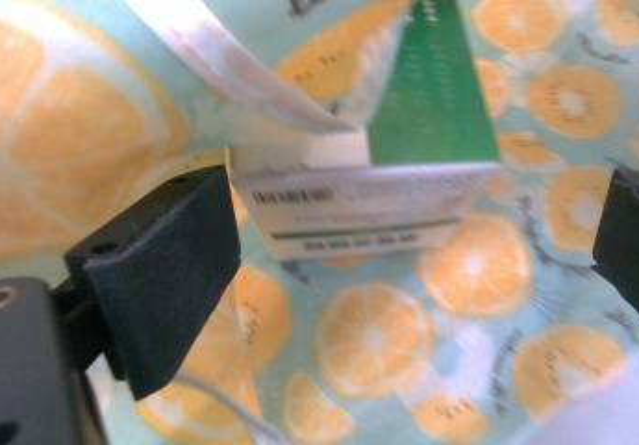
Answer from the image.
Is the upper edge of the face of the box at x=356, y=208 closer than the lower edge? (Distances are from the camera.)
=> yes
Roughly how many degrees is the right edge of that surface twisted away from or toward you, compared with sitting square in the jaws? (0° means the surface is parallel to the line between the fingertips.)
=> 7° away
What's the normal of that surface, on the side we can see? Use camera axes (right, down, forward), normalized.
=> [0.06, 0.92, -0.40]
